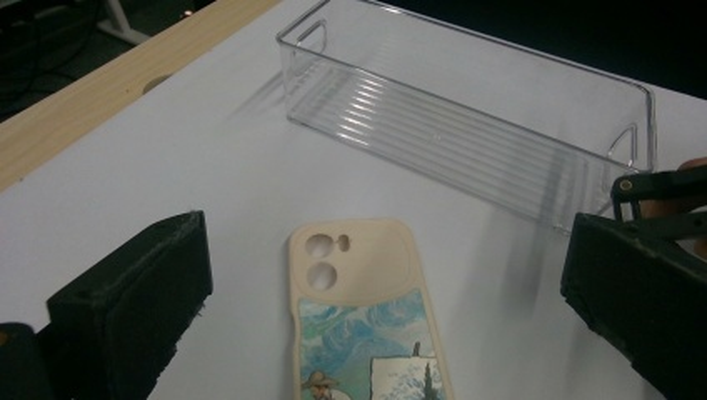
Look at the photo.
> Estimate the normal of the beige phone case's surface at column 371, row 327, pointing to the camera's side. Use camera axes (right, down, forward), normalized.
[0.08, -0.61, -0.79]
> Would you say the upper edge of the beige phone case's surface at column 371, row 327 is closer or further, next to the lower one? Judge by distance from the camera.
further
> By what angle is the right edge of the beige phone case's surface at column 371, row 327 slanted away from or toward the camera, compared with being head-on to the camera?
7° away
